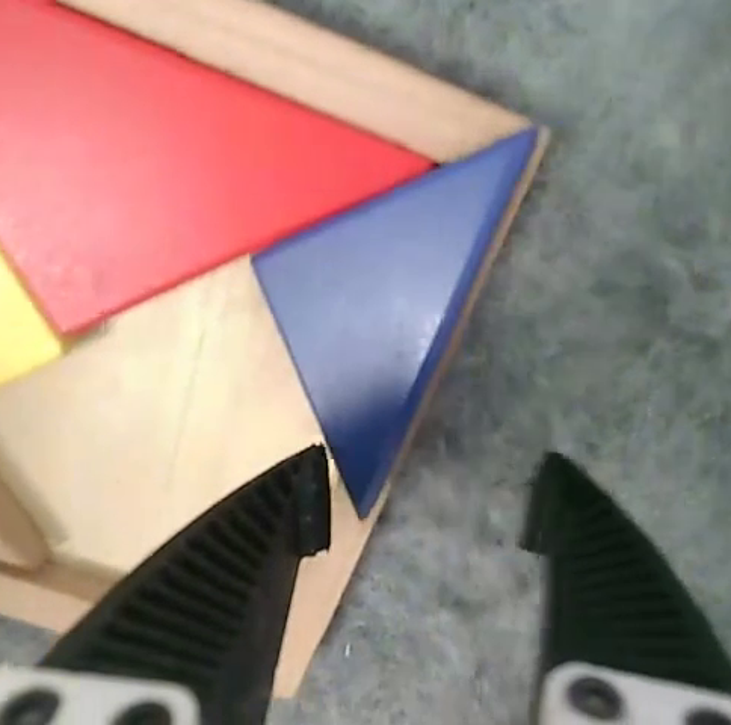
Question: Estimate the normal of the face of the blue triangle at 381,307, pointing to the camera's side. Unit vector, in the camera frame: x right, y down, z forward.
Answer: [-0.11, 0.34, -0.94]

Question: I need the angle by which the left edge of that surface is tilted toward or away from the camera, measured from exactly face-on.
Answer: 5 degrees away from the camera.

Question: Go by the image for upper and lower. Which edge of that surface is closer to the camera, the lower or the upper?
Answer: The upper edge.

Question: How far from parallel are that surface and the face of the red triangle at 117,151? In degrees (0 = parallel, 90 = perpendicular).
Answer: 6 degrees.

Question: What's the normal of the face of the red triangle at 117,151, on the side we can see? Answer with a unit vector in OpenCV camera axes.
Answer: [-0.01, 0.36, -0.93]

